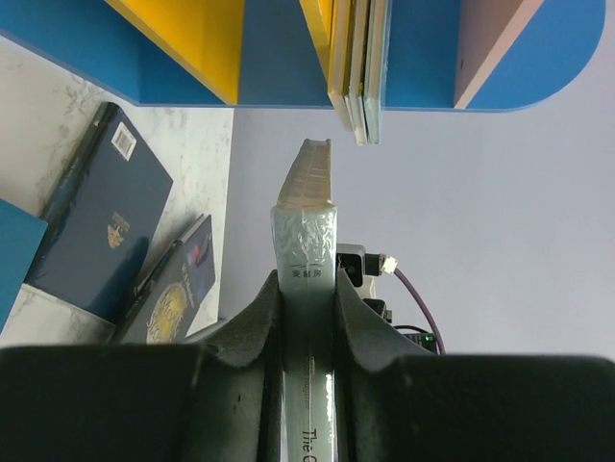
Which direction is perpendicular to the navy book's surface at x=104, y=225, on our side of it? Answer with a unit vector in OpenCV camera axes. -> x=0.98, y=0.08, z=-0.17
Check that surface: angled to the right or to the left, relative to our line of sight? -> Right
